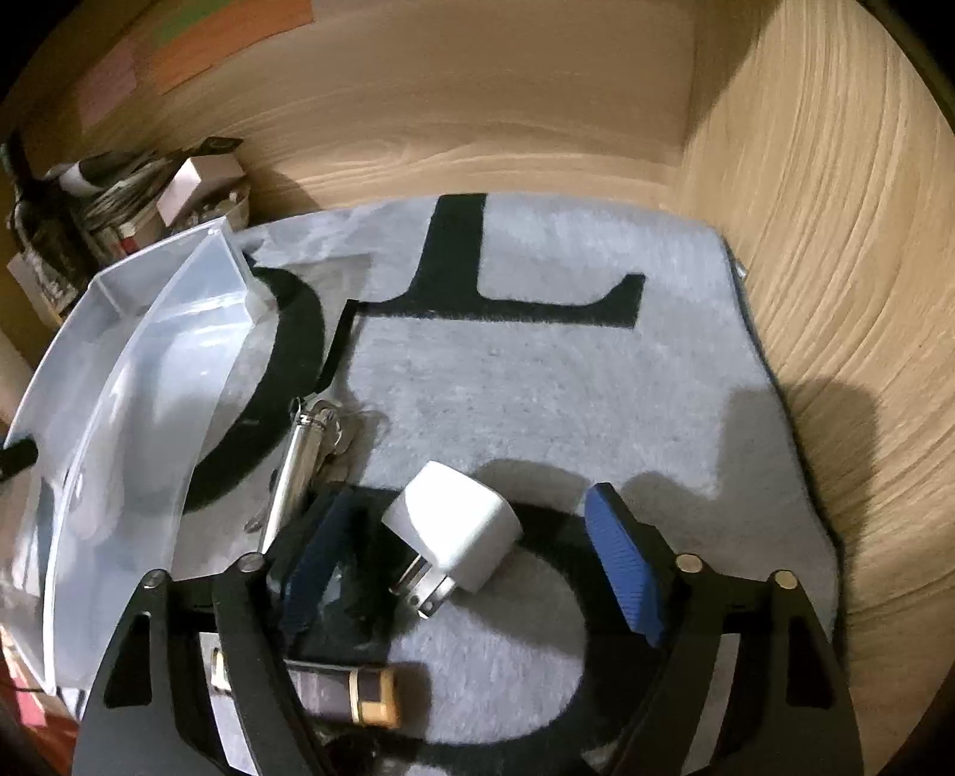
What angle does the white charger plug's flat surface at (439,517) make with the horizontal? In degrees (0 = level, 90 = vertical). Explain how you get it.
Normal (right, down, forward): [-0.32, -0.57, -0.75]
Up: [-0.06, -0.60, -0.80]
Result: 16°.
